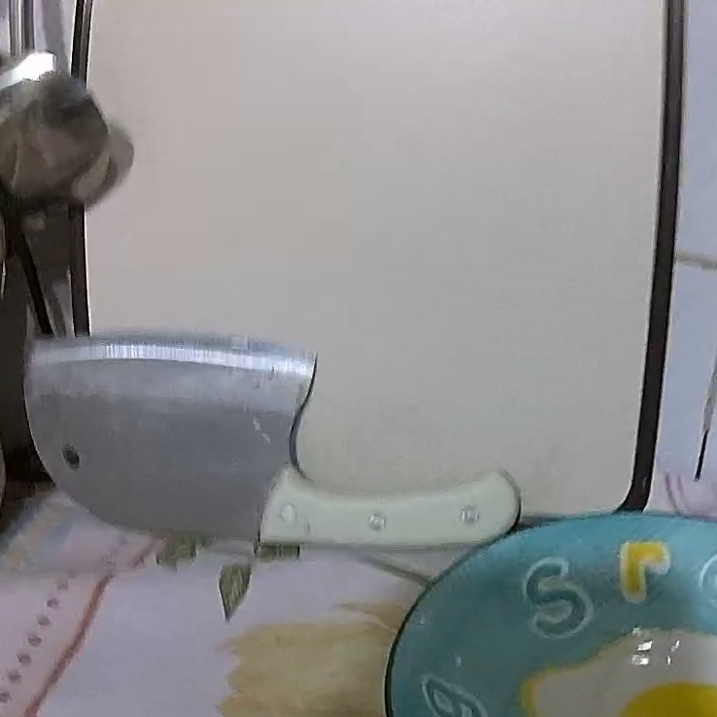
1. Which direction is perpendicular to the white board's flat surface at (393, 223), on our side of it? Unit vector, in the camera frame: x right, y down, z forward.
x=-0.20, y=0.15, z=-0.97
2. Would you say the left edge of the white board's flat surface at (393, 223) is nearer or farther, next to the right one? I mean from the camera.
farther
